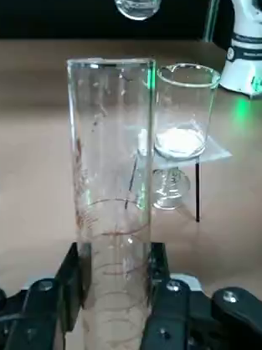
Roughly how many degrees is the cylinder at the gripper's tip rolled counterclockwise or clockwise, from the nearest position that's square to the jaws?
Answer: 1 degree CW
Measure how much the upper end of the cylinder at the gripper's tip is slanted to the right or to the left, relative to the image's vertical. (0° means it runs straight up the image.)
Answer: 0 degrees
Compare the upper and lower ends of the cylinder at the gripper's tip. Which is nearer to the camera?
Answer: Upper
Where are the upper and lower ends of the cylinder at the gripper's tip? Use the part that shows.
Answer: (112, 58) and (113, 349)
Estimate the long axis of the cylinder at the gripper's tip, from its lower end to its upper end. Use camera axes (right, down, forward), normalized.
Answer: (0.01, -0.94, -0.33)
